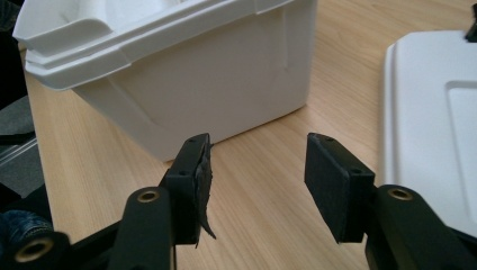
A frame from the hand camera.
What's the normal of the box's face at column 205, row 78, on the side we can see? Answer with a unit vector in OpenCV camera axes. x=0.33, y=0.79, z=-0.52
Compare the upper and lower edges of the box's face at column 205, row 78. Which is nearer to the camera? the upper edge
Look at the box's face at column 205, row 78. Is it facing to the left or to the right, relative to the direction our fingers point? to the right
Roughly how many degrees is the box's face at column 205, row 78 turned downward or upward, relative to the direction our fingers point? 39 degrees downward
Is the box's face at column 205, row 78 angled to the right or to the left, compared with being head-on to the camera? to the right
